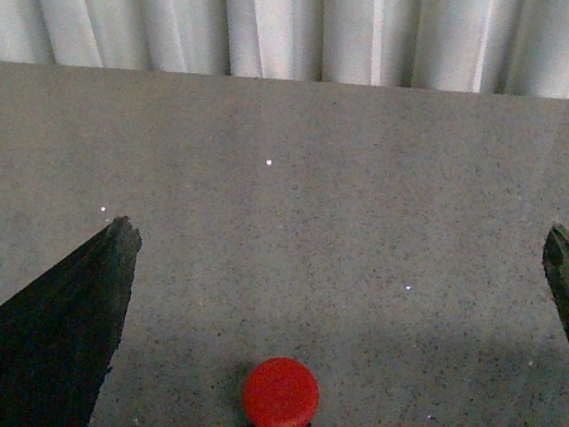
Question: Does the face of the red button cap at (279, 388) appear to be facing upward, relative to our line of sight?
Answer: Yes

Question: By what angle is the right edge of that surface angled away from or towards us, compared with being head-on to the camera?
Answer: 4 degrees away

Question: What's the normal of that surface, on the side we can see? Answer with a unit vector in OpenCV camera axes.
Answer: x=0.07, y=-0.75, z=-0.66

